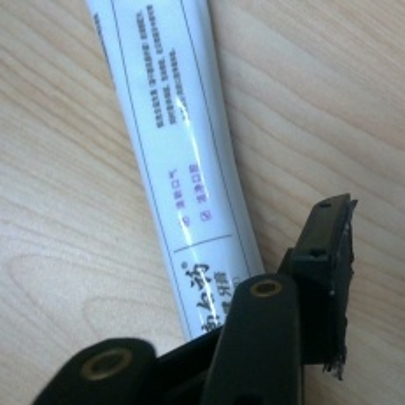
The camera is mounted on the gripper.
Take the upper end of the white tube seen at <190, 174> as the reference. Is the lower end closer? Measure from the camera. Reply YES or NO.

YES

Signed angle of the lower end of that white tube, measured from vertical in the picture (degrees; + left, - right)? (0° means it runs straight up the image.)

-15

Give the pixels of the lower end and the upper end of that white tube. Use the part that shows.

<230, 325> and <144, 0>

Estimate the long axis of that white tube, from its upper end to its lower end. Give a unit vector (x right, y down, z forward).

x=0.22, y=0.92, z=-0.33

